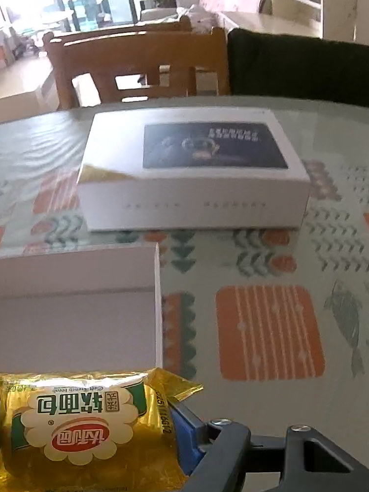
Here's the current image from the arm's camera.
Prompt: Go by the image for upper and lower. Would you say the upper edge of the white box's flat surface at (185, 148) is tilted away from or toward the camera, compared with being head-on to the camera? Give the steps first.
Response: Normal (right, down, forward): x=0.00, y=-0.70, z=-0.72
Result: Away from the camera.

